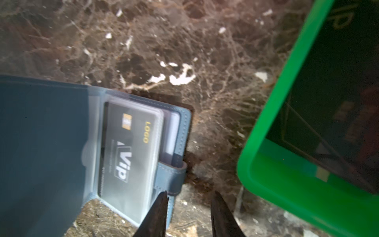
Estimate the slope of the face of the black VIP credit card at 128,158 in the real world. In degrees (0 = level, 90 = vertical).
2 degrees
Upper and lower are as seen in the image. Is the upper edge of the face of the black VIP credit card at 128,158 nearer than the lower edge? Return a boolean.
True
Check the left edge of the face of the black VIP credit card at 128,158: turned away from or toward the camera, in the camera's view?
Away from the camera
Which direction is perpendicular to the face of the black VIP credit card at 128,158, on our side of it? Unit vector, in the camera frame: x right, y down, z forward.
x=-0.29, y=0.10, z=-0.95
